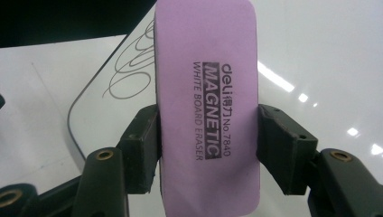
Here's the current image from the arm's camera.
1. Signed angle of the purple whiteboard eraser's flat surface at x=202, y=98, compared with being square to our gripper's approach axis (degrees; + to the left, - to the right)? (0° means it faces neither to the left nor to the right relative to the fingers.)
-7
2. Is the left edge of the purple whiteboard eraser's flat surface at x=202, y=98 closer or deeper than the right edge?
closer
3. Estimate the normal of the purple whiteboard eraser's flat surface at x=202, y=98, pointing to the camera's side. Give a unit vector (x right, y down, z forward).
[0.13, 0.08, -0.99]
